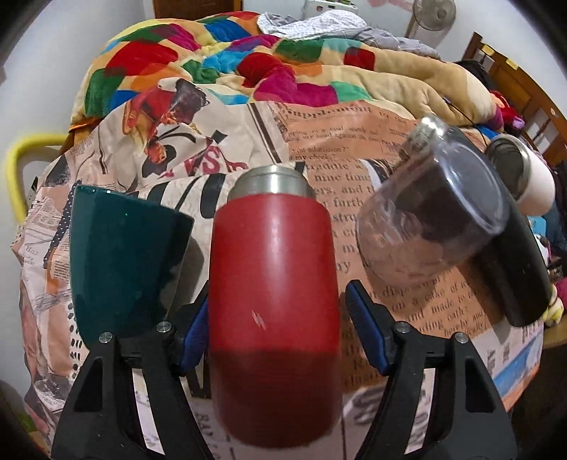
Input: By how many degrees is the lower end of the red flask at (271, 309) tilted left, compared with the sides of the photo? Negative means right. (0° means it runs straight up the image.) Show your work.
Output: Ends: lower (281, 447); upper (266, 165)
Result: -3
